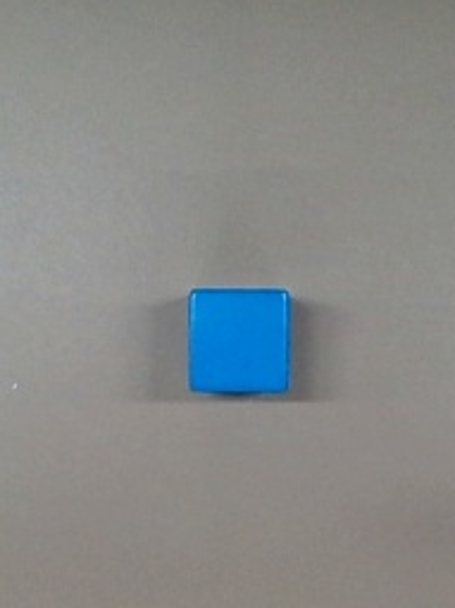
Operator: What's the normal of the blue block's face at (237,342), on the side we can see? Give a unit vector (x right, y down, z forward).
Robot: [0.02, -0.04, -1.00]
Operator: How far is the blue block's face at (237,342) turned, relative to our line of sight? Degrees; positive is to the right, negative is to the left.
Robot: 2
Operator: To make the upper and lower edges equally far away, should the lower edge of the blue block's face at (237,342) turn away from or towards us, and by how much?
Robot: 0 degrees.
